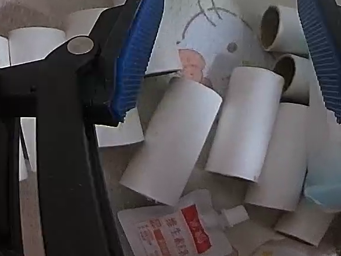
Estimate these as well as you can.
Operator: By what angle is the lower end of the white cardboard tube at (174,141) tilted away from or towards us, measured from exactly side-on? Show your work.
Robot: Ends: lower (148,198); upper (199,83)
Axis, upper to lower (right, down, forward): [-0.39, 0.91, -0.15]
Result: Towards us by 7°
